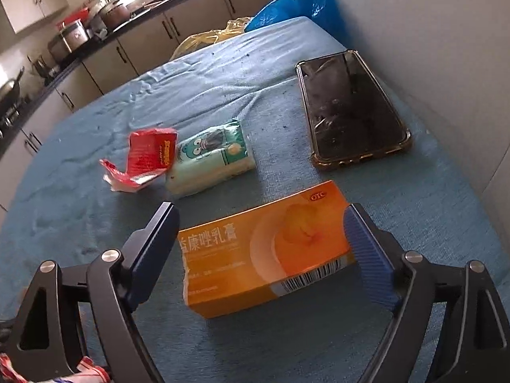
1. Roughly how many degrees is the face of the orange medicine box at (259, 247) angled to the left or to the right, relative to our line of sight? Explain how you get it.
Normal (right, down, forward): (-0.21, -0.59, -0.78)
Result: left by 12°
